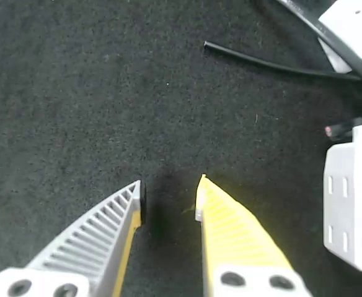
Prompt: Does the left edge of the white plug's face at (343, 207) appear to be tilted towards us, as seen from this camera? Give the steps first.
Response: Normal (right, down, forward): (-1.00, -0.07, -0.01)
Result: No

